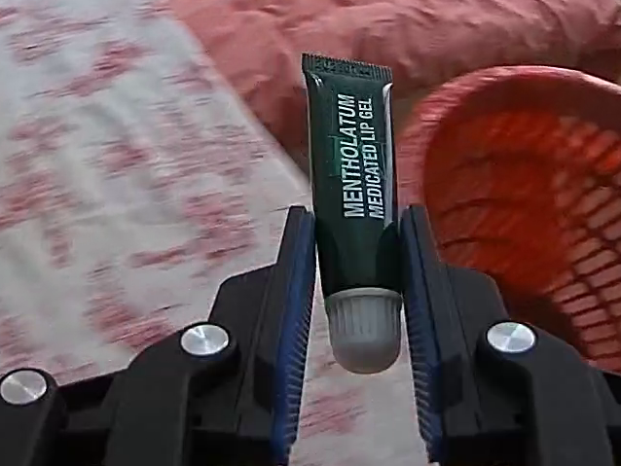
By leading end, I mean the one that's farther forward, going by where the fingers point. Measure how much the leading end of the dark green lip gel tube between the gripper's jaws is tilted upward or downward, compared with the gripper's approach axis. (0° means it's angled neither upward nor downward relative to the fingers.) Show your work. Ends: upper (345, 50); lower (372, 373)
Axis, lower to upper (right, down, forward): (-0.05, -0.95, 0.30)
Fingers: (0.07, -0.50, 0.86)
Result: 42° up
